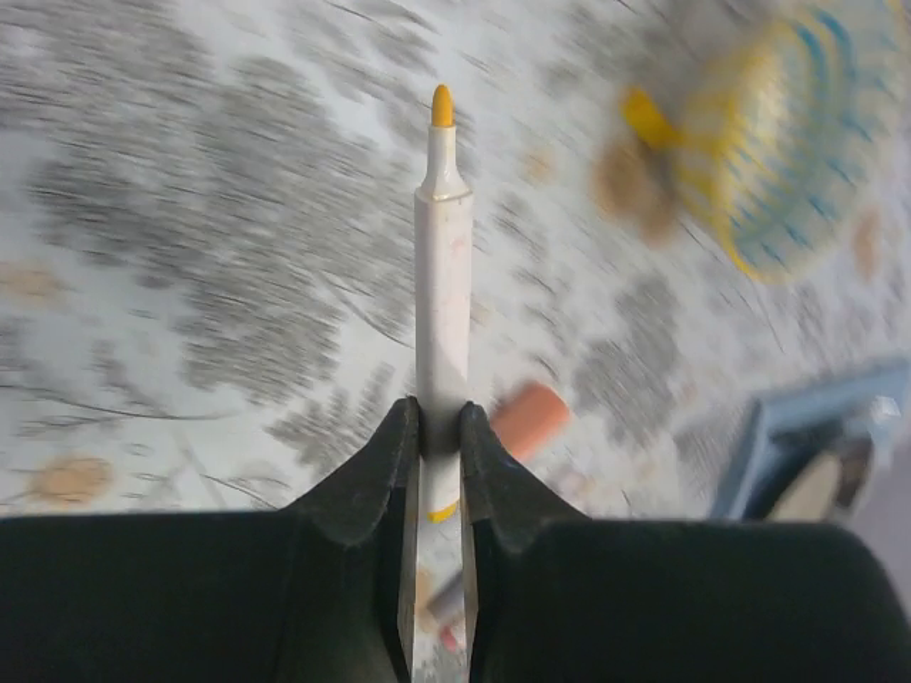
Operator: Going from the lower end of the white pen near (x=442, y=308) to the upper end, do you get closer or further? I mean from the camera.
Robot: Closer.
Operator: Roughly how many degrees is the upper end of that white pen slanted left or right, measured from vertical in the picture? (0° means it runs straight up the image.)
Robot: 0 deg.
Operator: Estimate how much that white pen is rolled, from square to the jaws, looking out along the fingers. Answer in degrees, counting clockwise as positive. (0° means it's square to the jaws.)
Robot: 0
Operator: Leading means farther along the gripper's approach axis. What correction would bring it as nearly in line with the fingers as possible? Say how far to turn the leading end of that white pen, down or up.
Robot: Turn it down by 66 deg.
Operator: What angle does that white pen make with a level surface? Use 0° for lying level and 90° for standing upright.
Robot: 1 deg.
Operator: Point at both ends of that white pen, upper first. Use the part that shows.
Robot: (x=444, y=86) and (x=440, y=521)
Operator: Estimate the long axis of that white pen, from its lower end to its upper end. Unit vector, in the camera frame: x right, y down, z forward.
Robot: x=0.02, y=-0.90, z=-0.43
